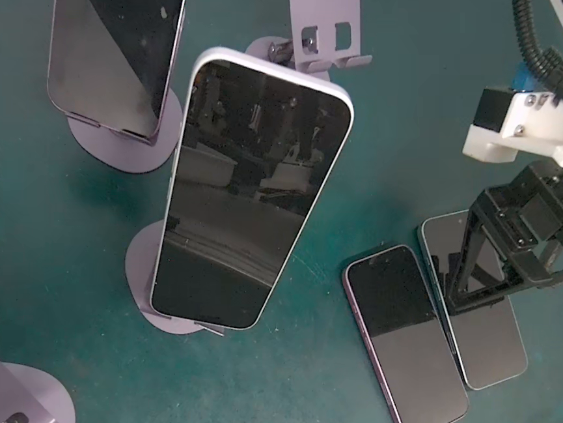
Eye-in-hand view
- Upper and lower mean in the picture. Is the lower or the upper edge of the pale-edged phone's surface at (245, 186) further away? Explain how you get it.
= Normal (right, down, forward): (0.08, 0.59, -0.80)
Result: Lower
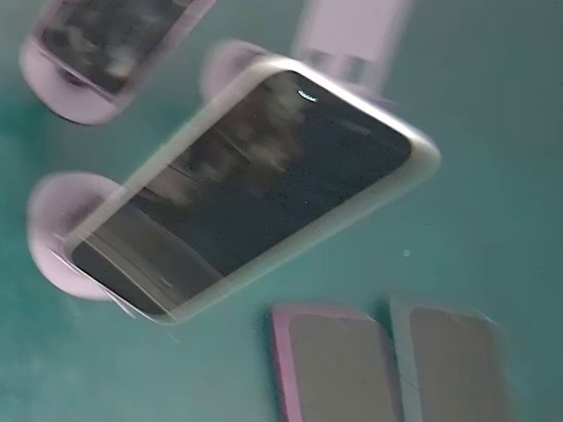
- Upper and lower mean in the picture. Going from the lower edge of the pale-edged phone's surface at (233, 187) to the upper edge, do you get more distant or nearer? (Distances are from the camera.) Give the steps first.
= Normal (right, down, forward): (0.07, 0.58, -0.81)
Result: Nearer
